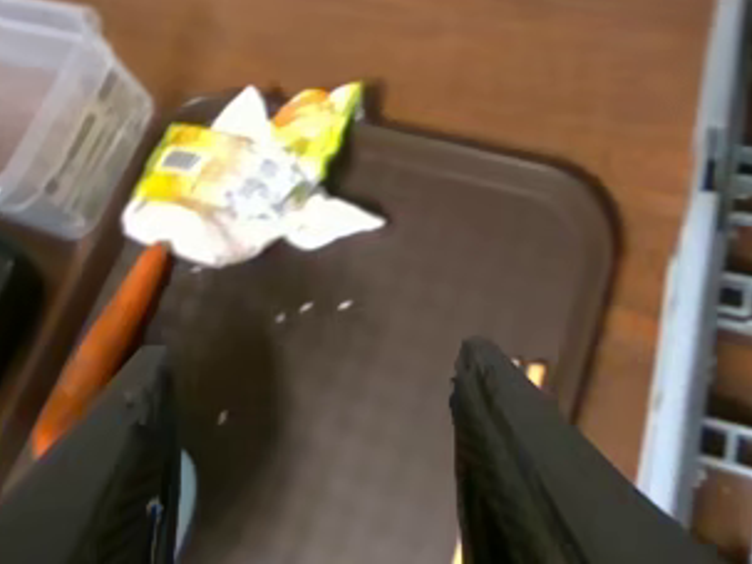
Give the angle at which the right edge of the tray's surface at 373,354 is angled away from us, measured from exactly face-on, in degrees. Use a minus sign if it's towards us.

-16

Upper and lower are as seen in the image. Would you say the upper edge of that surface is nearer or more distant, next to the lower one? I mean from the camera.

More distant

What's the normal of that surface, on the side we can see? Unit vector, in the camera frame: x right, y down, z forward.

x=-0.27, y=-0.29, z=-0.92

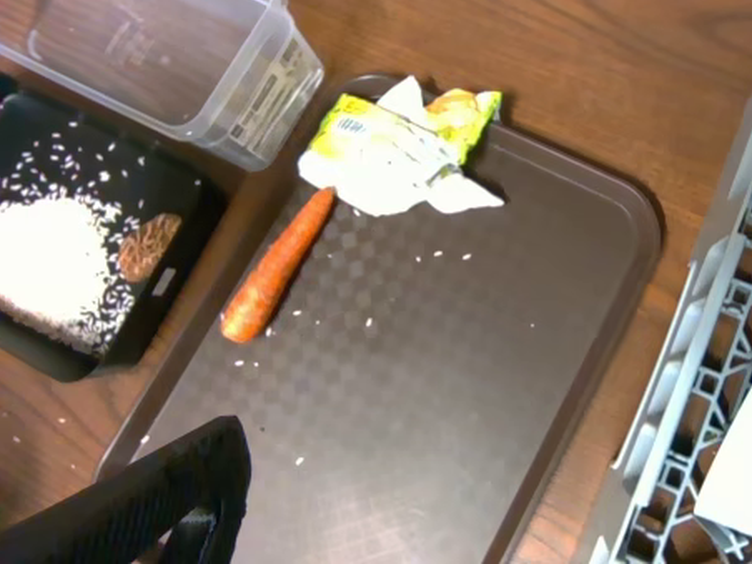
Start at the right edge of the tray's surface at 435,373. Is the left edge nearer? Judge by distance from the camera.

No

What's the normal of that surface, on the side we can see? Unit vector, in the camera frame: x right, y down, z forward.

x=-0.34, y=-0.17, z=-0.92

